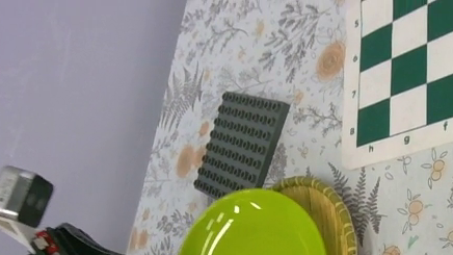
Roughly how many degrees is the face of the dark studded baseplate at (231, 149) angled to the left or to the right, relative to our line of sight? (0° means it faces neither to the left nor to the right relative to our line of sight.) Left by 59 degrees
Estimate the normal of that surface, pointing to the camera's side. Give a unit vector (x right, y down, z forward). x=-0.82, y=-0.32, z=-0.48
